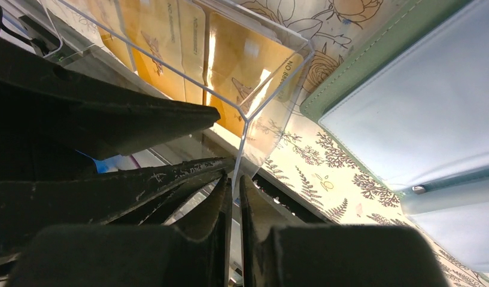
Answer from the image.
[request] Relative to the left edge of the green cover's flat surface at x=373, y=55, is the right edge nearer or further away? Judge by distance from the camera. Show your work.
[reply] Normal (right, down, forward): (-0.56, 0.64, -0.52)
Result: nearer
